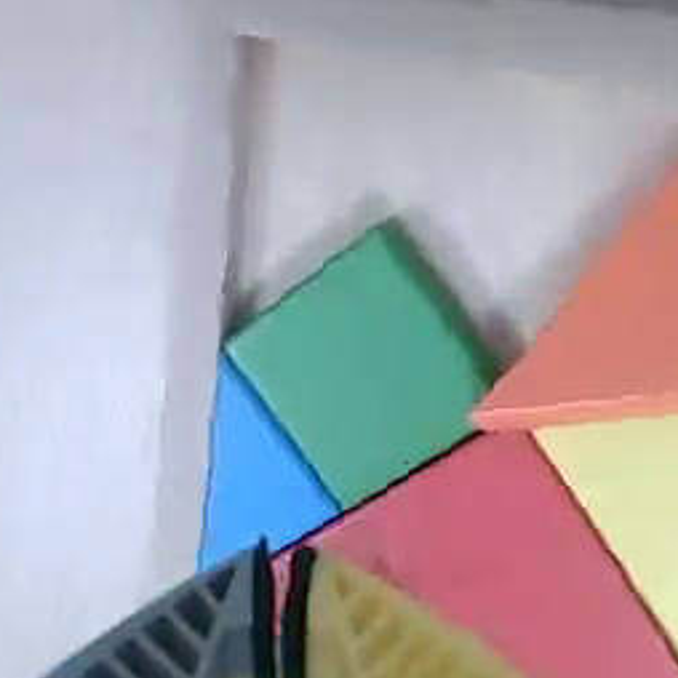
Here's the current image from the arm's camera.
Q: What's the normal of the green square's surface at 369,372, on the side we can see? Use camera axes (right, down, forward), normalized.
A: (-0.30, 0.26, -0.92)
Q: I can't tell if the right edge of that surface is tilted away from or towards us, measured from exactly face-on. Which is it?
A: towards
